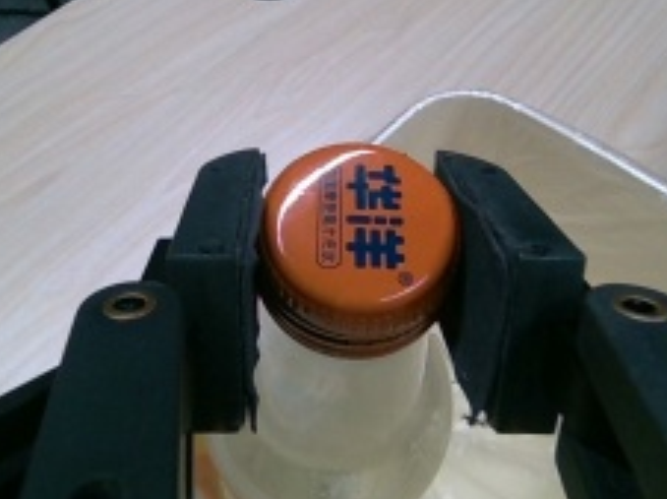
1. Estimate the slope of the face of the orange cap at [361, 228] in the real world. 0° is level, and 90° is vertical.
4°
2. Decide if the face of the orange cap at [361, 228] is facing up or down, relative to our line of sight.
up
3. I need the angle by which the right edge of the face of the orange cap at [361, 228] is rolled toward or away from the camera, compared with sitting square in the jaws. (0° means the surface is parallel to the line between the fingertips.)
1° away from the camera
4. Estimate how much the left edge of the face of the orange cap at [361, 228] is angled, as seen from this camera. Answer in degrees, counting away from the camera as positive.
-7
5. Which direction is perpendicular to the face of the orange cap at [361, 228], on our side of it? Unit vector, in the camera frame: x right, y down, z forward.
[0.07, -0.49, -0.87]
